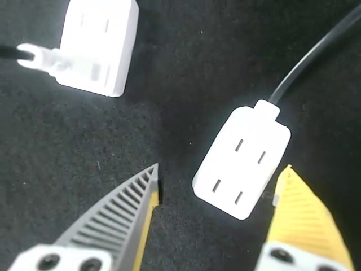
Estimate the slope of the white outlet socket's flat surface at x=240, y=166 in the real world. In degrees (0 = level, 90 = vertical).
5 degrees.
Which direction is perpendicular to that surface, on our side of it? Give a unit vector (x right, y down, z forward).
x=-0.06, y=0.01, z=-1.00
